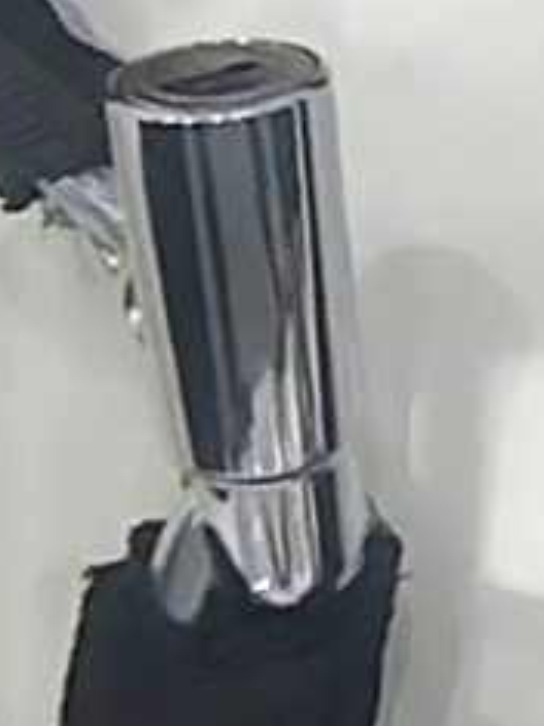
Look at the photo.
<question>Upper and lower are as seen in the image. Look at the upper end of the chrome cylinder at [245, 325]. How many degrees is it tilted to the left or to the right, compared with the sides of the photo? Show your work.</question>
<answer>Ends: upper [212, 42]; lower [279, 605]
Result: 7° left</answer>
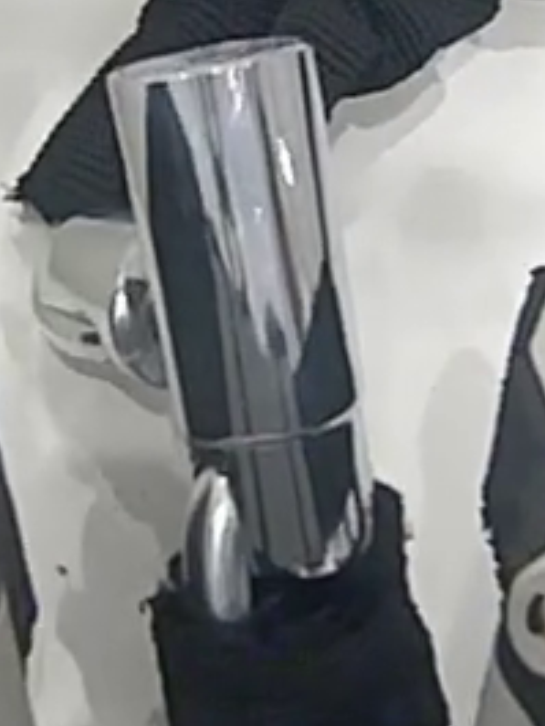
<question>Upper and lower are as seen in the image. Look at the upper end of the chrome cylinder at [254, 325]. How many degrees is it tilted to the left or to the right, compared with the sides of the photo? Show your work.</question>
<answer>Ends: upper [210, 47]; lower [298, 604]
Result: 9° left</answer>
